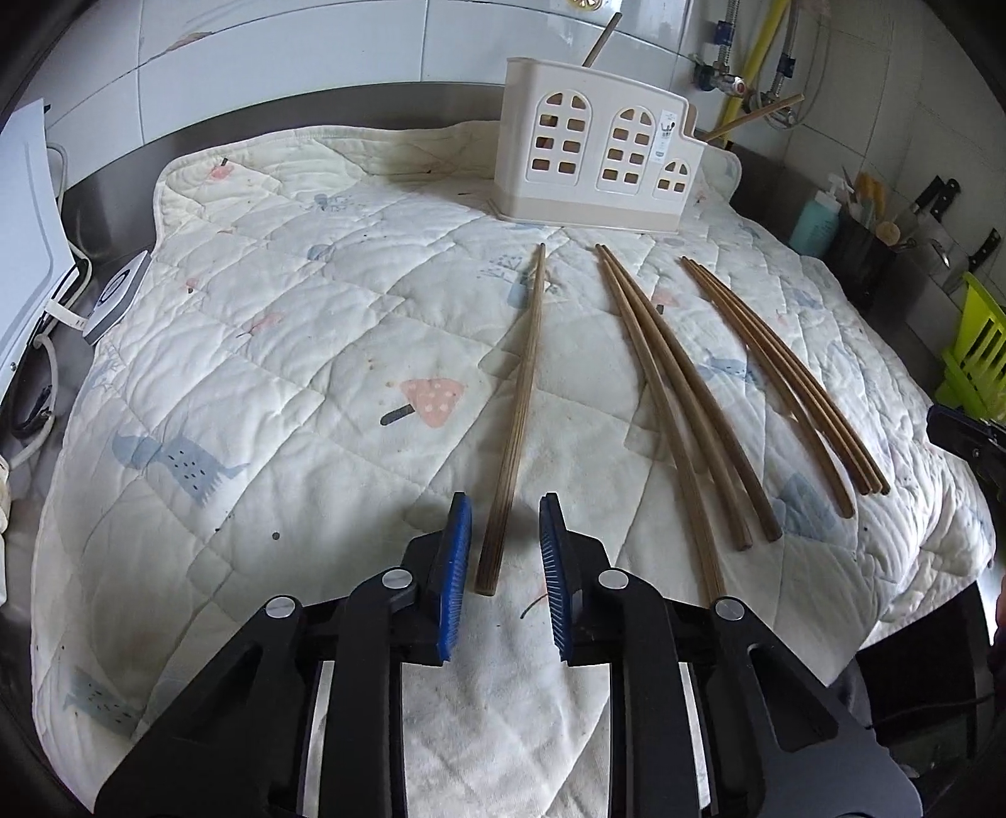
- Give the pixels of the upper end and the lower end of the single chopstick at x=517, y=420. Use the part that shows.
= x=546, y=244 and x=486, y=595
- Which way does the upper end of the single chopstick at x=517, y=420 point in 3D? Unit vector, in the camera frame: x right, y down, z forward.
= [0.16, -0.75, 0.65]
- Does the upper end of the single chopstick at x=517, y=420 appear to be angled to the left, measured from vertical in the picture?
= No
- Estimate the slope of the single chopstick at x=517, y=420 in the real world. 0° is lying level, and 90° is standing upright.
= 0 deg
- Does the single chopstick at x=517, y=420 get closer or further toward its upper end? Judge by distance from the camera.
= Further
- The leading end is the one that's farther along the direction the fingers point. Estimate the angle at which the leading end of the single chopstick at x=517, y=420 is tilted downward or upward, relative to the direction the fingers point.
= 33 deg upward
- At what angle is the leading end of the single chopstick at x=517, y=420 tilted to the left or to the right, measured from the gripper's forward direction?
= 11 deg to the right
